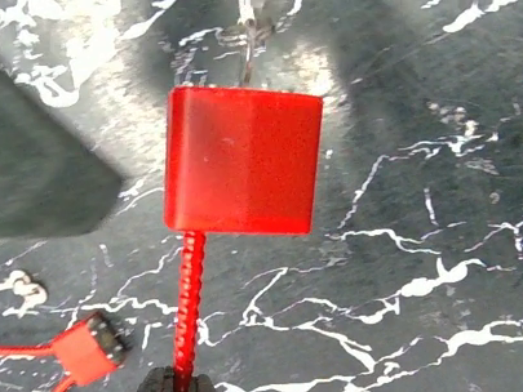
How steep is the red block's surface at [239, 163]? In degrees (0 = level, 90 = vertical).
28 degrees
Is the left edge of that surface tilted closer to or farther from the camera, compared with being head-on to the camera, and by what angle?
closer by 9 degrees
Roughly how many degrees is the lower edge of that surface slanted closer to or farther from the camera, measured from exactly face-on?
farther by 2 degrees
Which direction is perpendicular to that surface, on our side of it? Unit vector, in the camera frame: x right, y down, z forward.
x=0.19, y=0.08, z=-0.98
